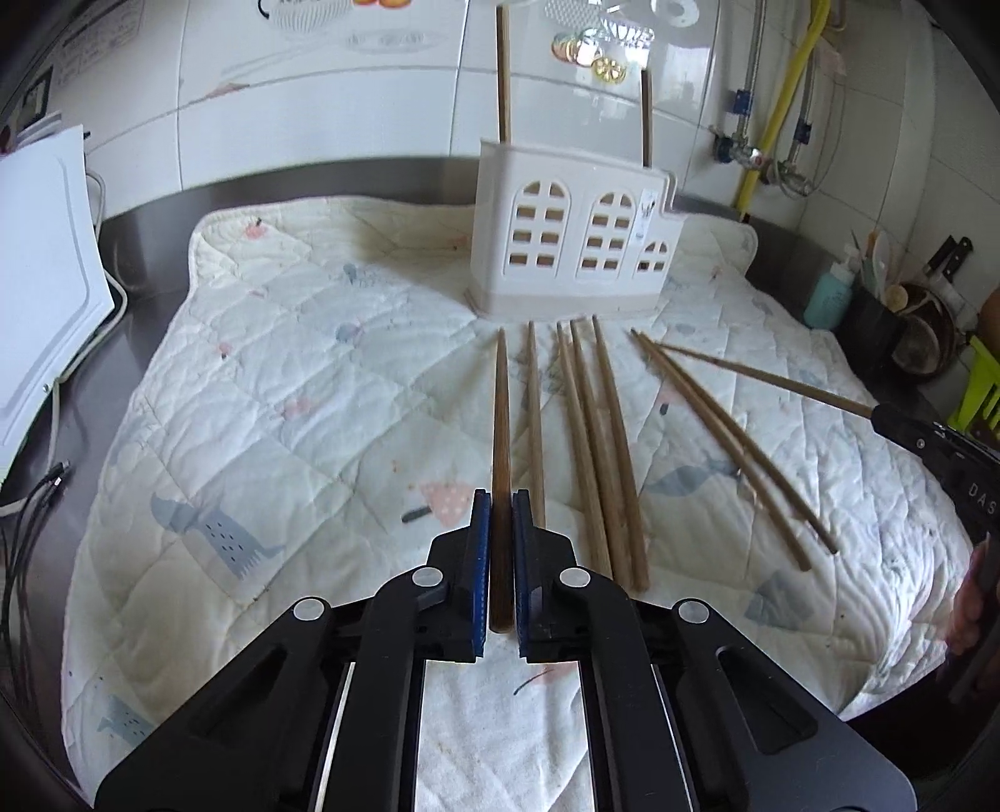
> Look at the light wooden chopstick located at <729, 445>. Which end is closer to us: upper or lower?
lower
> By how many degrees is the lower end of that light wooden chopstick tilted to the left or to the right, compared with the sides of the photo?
right by 36°
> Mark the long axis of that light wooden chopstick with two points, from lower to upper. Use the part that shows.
<810, 570> and <633, 329>
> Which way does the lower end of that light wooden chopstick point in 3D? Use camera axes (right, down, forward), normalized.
x=0.27, y=0.68, z=-0.68
